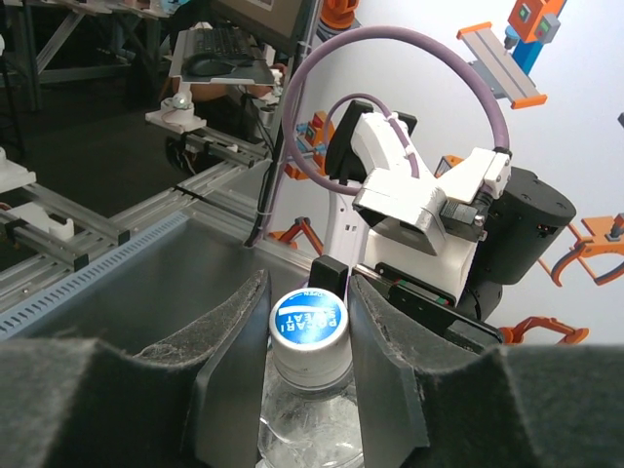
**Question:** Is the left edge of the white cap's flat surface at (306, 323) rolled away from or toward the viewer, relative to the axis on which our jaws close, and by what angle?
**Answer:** 5 degrees away from the viewer

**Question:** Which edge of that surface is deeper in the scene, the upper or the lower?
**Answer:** The upper edge

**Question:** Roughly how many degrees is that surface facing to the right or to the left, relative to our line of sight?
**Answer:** 6 degrees to the left

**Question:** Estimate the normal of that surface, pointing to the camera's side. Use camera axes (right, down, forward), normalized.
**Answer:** x=-0.08, y=-0.73, z=-0.68

